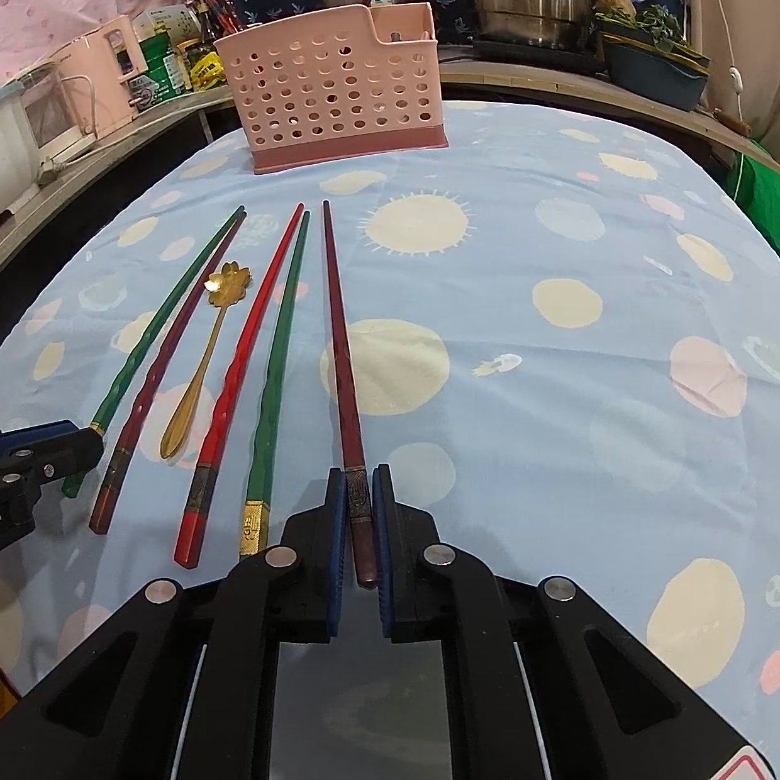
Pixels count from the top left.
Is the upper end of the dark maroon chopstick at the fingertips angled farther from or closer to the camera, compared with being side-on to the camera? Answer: farther
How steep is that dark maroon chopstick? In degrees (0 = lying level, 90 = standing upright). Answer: 1 deg
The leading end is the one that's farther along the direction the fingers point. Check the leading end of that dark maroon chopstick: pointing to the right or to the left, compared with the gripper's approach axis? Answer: left
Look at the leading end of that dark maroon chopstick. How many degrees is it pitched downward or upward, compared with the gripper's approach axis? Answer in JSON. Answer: {"direction": "up", "degrees": 36}
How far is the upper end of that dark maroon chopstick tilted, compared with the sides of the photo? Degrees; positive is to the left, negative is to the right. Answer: 7
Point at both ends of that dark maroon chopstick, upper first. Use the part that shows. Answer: (325, 200) and (370, 589)
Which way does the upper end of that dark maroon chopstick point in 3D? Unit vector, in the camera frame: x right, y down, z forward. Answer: x=-0.16, y=-0.78, z=0.60
